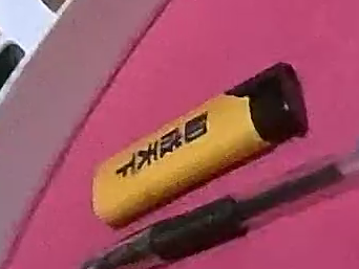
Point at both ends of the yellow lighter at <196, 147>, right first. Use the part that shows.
<304, 91> and <92, 206>
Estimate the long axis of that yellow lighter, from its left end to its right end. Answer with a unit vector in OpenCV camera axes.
[0.78, -0.41, -0.47]
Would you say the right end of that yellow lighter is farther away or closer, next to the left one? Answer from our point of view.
closer
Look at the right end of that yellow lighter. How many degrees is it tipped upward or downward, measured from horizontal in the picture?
29 deg up
